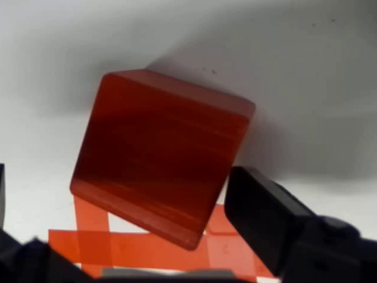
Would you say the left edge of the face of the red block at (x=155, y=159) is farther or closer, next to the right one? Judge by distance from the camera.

farther

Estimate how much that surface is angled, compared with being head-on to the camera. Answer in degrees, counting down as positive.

6

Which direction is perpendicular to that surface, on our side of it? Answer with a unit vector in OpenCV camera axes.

x=-0.11, y=0.06, z=-0.99

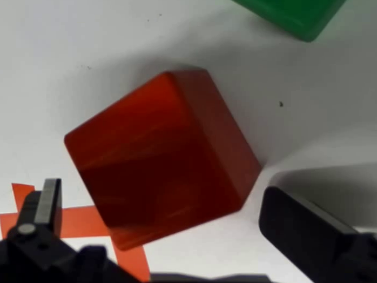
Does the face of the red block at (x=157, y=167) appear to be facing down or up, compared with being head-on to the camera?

down

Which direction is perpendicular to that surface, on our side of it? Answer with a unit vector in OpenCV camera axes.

x=-0.31, y=0.19, z=-0.93

